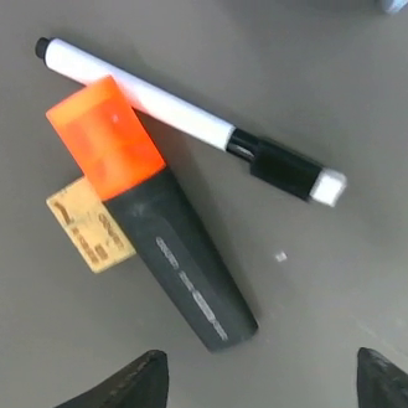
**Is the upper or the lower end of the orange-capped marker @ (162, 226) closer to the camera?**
Upper

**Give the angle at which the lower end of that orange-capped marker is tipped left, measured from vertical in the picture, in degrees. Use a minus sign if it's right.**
-32

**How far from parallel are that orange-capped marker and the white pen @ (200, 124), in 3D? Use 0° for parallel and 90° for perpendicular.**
38°

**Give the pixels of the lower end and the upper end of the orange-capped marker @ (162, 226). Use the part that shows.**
(236, 346) and (78, 91)

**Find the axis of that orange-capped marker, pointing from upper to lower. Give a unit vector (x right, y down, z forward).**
x=0.49, y=0.85, z=0.19

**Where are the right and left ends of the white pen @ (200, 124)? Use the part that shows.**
(338, 198) and (38, 38)

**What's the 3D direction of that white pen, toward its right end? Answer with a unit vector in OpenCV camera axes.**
x=0.88, y=0.46, z=-0.16

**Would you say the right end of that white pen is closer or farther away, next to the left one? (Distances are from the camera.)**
Closer

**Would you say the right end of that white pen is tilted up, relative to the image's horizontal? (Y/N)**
N

